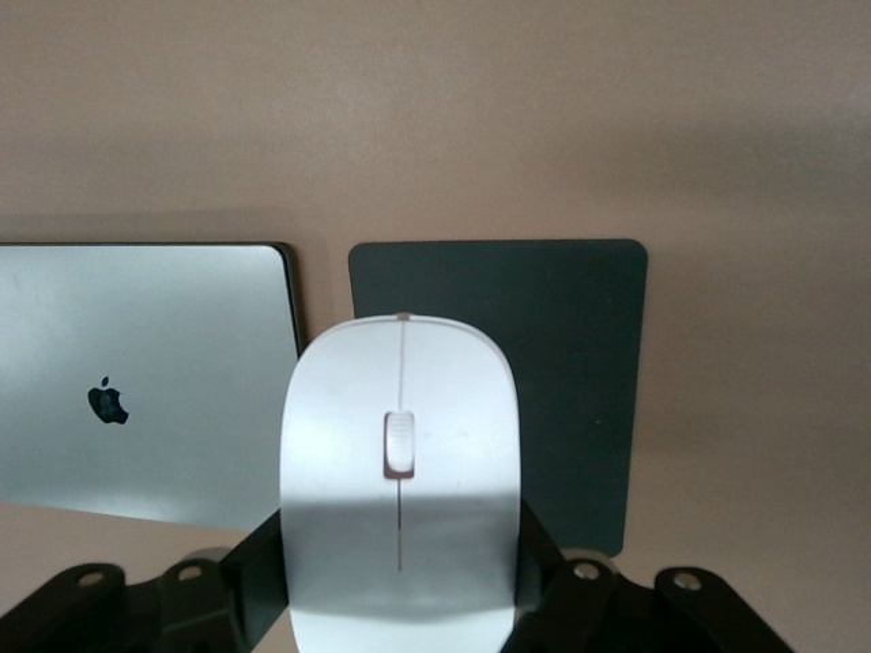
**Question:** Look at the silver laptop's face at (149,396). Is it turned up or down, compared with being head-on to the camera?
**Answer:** down

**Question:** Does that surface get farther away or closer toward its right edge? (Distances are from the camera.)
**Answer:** closer

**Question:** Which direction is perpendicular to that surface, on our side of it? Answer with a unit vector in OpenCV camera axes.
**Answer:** [-0.20, 0.34, -0.92]

